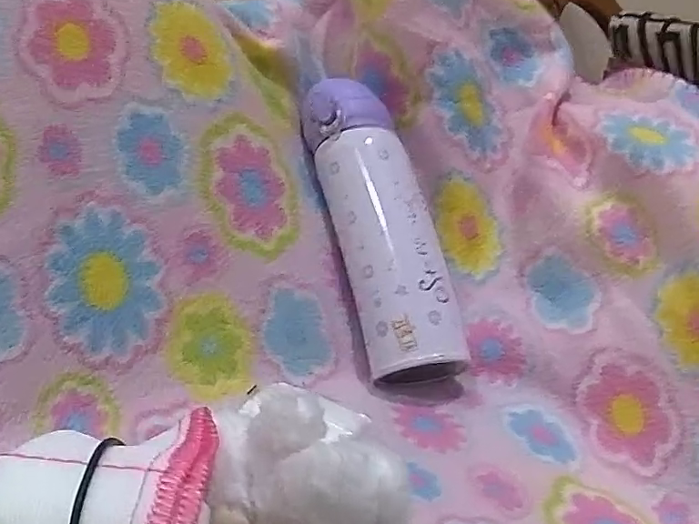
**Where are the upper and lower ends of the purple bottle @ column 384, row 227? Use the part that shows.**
column 328, row 78 and column 424, row 382

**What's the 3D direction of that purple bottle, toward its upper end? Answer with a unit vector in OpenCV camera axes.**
x=-0.21, y=-0.90, z=0.37

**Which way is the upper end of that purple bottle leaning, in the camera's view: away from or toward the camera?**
Away

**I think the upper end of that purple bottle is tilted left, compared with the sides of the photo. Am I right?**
Yes

